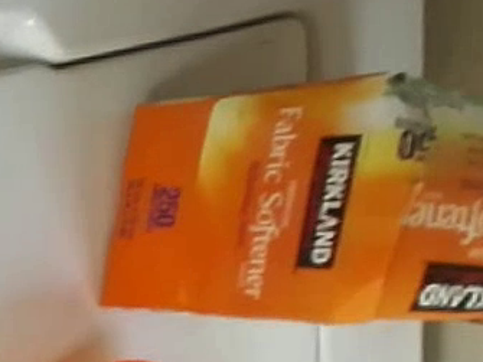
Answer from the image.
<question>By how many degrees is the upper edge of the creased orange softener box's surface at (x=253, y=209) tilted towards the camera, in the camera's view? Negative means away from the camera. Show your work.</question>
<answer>Normal (right, down, forward): (-0.62, -0.09, -0.78)
Result: -6</answer>
